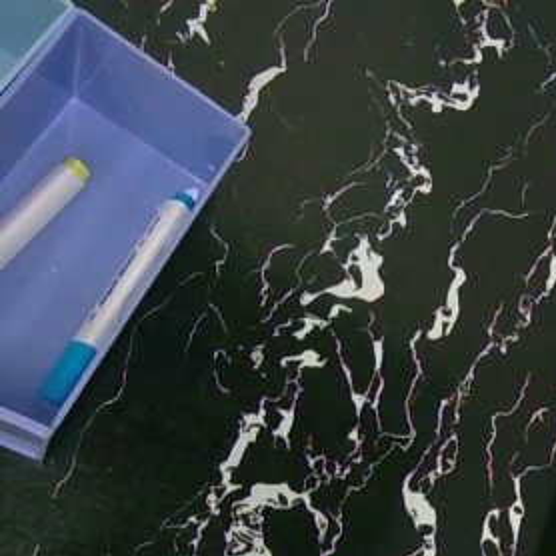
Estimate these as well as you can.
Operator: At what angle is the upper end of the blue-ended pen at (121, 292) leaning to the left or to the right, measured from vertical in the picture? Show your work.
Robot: Ends: upper (191, 187); lower (49, 402)
Result: to the right by 33°
